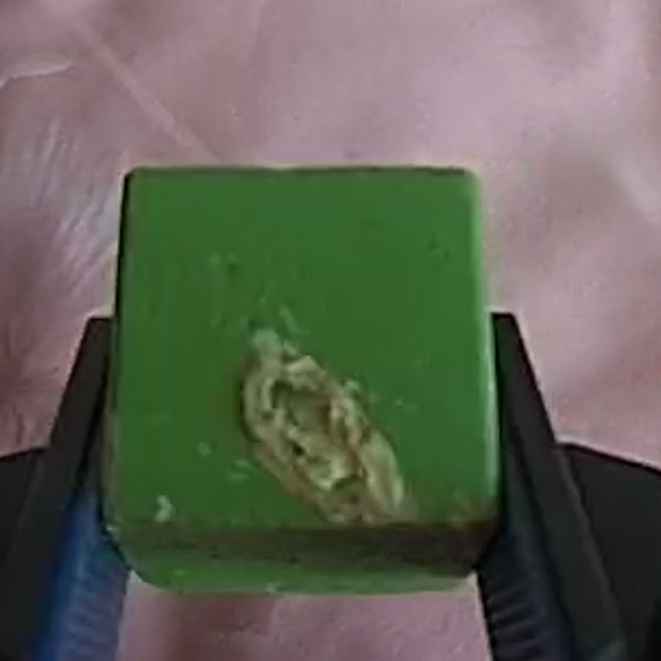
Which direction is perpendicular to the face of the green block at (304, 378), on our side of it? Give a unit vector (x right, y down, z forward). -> x=0.02, y=-0.32, z=-0.95
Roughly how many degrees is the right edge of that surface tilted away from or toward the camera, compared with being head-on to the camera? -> 0 degrees
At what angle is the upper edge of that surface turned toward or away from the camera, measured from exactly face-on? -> 16 degrees away from the camera
